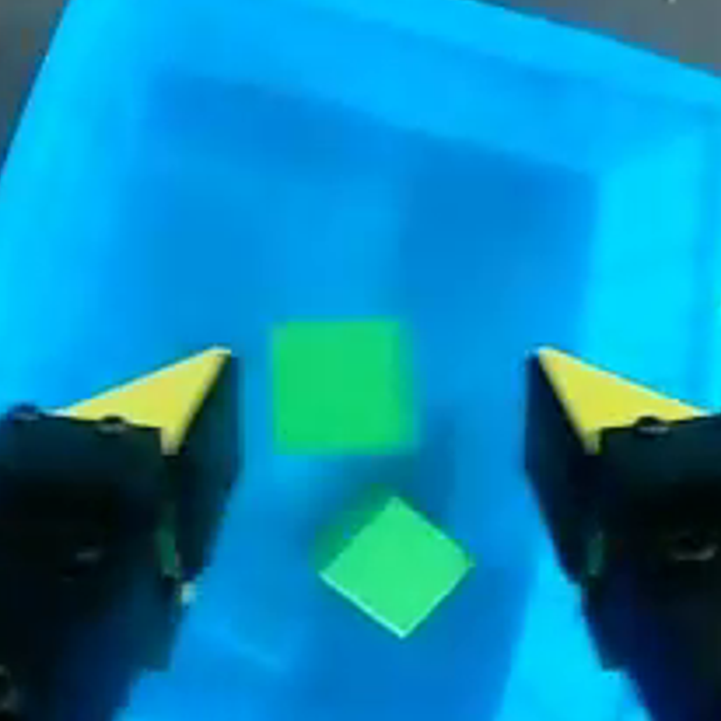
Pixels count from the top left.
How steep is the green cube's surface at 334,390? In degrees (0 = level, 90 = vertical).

3°

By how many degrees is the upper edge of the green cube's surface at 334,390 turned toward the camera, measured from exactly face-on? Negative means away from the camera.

2

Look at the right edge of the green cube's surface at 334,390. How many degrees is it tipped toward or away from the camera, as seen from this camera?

4° away

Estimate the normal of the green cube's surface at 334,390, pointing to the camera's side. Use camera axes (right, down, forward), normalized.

x=0.10, y=0.00, z=-1.00

